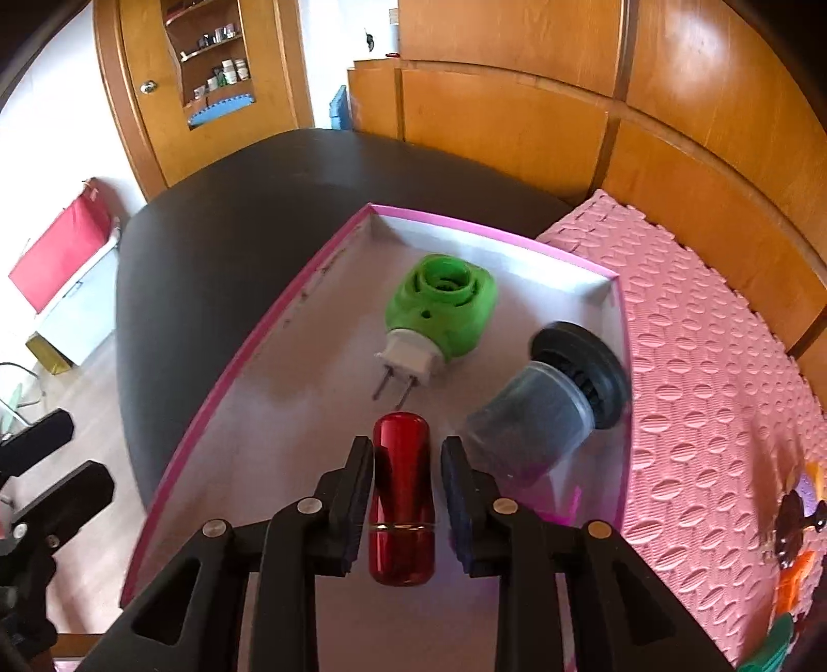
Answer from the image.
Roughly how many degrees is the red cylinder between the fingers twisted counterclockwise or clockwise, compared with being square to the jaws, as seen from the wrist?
2 deg CW.

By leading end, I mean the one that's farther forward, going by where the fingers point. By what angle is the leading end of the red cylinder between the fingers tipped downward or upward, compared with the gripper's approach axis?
51 deg up.

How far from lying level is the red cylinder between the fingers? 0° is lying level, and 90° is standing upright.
9 deg.

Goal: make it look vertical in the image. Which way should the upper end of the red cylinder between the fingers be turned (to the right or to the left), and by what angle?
Turn it 2 deg left.

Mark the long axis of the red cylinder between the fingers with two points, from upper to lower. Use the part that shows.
(404, 412) and (398, 586)

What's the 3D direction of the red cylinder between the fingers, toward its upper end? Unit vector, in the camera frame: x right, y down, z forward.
x=0.02, y=-0.87, z=0.48

